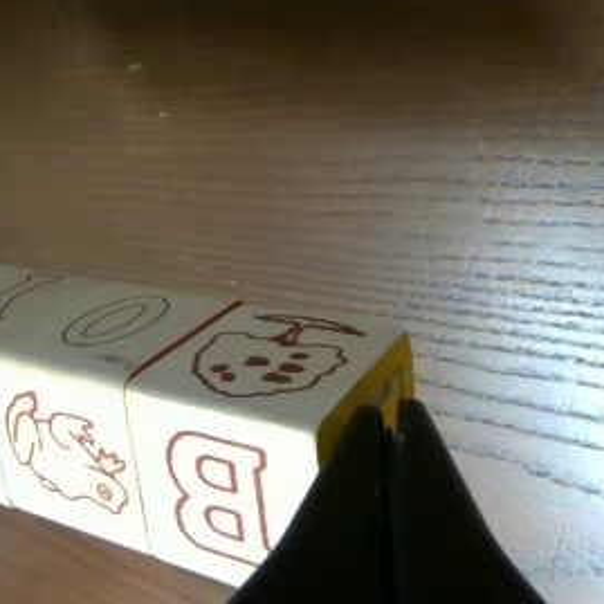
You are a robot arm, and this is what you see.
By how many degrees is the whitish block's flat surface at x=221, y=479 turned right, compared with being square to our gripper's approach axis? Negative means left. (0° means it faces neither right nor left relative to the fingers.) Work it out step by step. Normal (right, down, forward): [-0.49, 0.38, -0.78]
Fingers: [0.09, -0.54, 0.84]
Result: -24
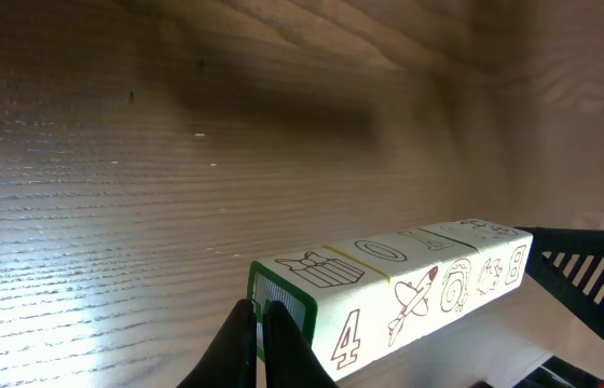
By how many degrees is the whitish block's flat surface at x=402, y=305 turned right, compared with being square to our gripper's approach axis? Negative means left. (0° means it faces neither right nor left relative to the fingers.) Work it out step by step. Normal (right, down, forward): [0.65, 0.21, -0.73]
Fingers: [-0.10, -0.44, 0.89]
Result: 35
